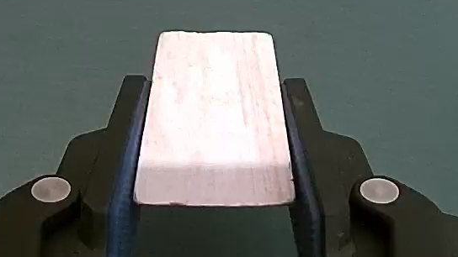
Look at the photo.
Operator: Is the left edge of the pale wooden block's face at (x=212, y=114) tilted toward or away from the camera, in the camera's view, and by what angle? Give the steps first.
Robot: Normal (right, down, forward): x=-0.02, y=-0.71, z=-0.70
Result: 4° away.
